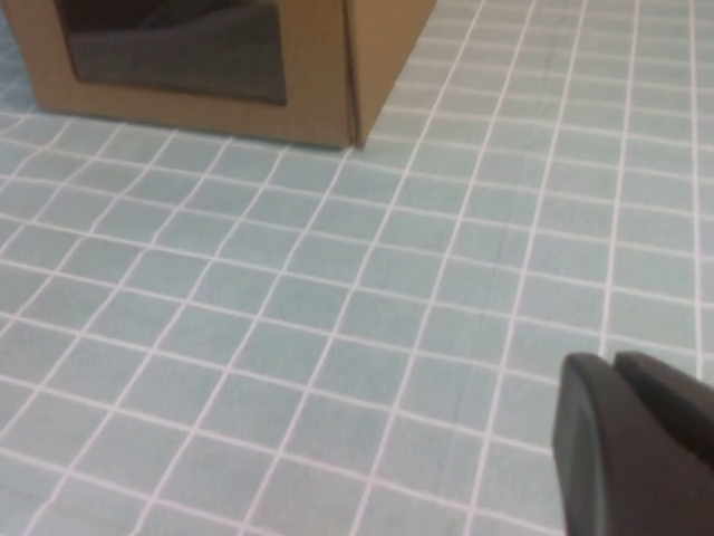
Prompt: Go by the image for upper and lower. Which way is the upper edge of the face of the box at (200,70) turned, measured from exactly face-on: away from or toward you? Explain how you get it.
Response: Normal (right, down, forward): [-0.30, 0.67, -0.68]
Result: toward me

